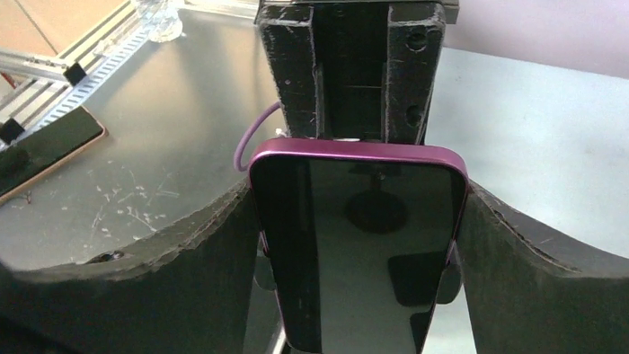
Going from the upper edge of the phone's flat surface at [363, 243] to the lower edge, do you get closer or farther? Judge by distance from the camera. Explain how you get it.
Normal (right, down, forward): (-0.16, 0.59, -0.79)
Result: Farther
